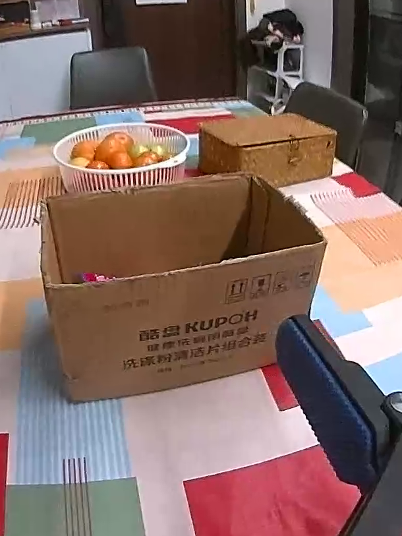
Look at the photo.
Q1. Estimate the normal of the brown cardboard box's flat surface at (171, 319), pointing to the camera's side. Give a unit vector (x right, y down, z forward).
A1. [0.30, 0.60, -0.74]

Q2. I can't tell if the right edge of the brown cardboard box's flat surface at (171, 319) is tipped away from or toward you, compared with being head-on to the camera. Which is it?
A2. Away from me.

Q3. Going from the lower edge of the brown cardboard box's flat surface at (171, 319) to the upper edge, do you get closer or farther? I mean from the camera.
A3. Closer.

